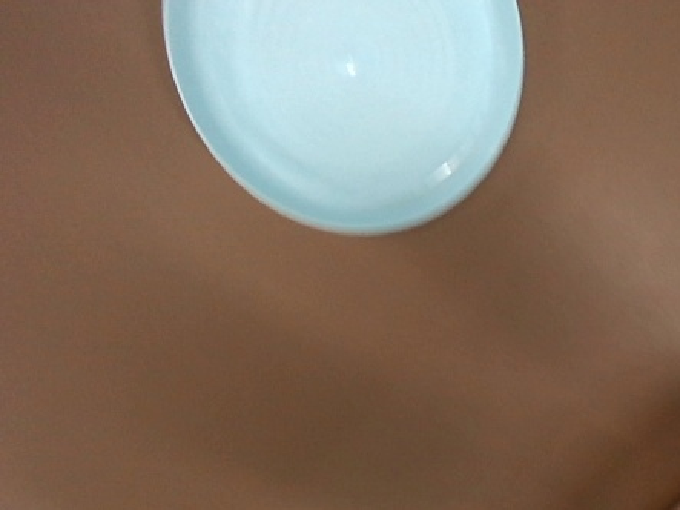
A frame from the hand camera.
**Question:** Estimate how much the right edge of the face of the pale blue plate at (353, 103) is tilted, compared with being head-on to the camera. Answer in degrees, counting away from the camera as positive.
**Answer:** 0

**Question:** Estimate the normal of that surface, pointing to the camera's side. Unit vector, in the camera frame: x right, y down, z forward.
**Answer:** (-0.03, 0.28, -0.96)

